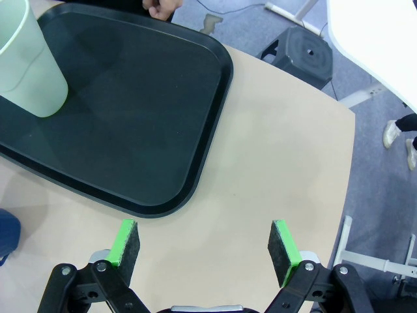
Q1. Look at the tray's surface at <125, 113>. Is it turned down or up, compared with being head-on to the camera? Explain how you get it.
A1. Normal (right, down, forward): [0.20, -0.14, -0.97]
Result: Up.

